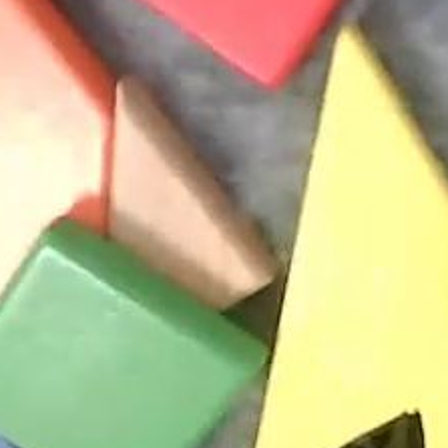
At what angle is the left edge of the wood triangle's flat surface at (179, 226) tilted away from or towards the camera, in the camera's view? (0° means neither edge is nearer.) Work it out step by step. Normal (right, down, forward): x=-0.25, y=0.34, z=-0.91
Result: 18° away.
